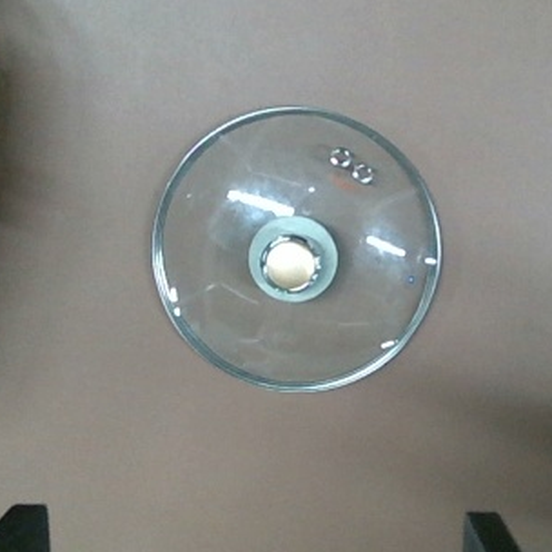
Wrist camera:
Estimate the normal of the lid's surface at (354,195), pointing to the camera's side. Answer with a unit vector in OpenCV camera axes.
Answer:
(-0.08, 0.20, -0.98)
